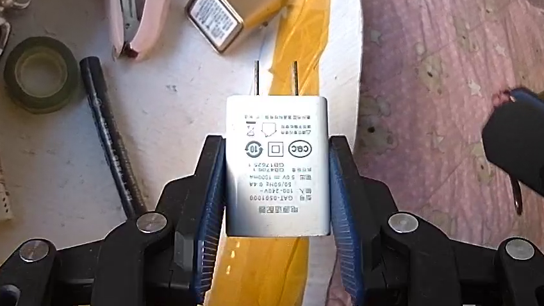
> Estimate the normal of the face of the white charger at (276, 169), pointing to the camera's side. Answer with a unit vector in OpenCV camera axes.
x=0.07, y=-0.10, z=-0.99
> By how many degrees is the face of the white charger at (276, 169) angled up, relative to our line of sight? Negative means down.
3
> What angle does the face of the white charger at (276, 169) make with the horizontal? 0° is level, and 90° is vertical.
26 degrees
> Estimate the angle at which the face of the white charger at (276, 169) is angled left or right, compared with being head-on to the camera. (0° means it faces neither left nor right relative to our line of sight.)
Right by 5 degrees
